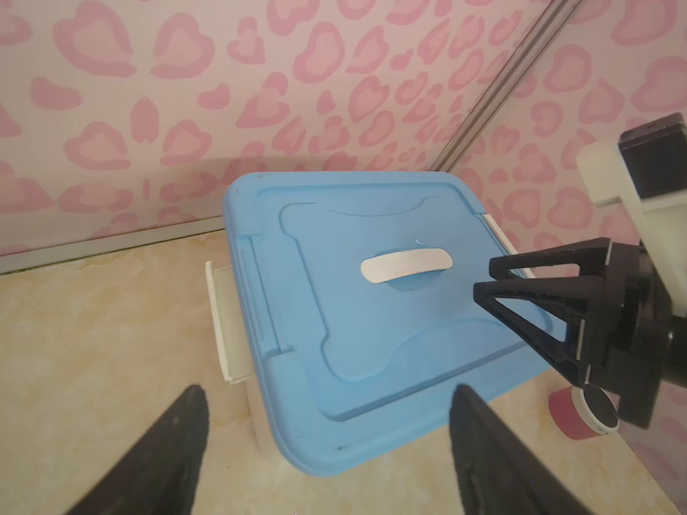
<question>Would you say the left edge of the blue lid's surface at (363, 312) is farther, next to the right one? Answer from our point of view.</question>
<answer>no</answer>
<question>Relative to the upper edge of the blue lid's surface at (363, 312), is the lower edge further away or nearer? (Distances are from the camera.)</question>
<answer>nearer</answer>
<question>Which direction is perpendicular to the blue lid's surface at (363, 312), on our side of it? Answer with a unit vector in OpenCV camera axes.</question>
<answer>x=0.38, y=-0.55, z=-0.74</answer>
